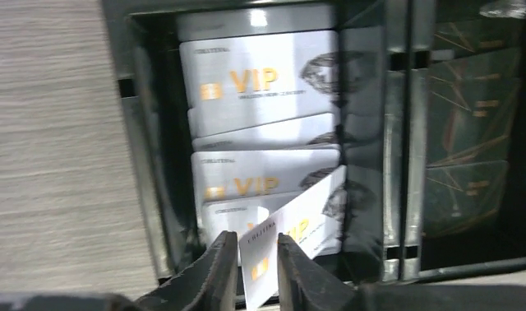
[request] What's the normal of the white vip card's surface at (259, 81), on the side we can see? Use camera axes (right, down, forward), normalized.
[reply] (0.08, 0.15, -0.99)
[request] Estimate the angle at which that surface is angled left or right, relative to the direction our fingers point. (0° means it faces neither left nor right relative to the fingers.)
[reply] Right by 5 degrees.
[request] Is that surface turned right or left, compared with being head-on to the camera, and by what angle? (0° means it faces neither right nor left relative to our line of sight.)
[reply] Right by 4 degrees.
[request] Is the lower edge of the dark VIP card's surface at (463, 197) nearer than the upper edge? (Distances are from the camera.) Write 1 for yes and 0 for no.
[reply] 0
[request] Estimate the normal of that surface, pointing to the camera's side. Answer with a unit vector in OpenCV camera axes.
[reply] (0.04, 0.15, -0.99)
